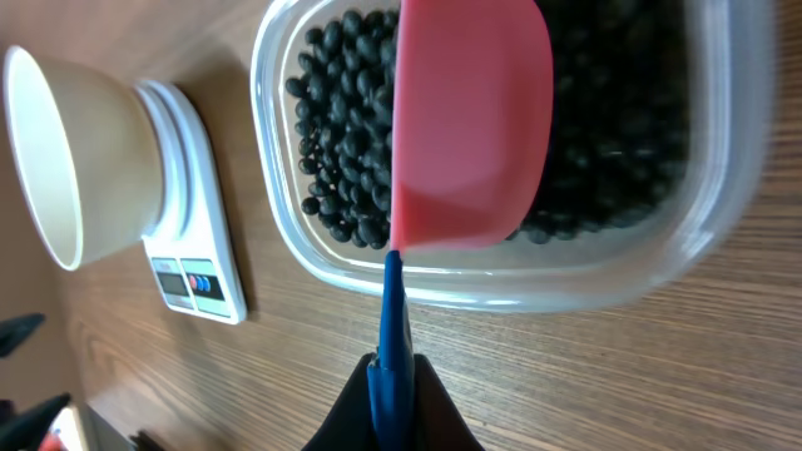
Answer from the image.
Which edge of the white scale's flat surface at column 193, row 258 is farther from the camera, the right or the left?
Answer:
The left edge
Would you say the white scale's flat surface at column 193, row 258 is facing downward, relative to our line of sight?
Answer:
Yes
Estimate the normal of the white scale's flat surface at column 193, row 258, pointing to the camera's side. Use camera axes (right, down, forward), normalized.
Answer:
(-0.60, 0.27, -0.76)
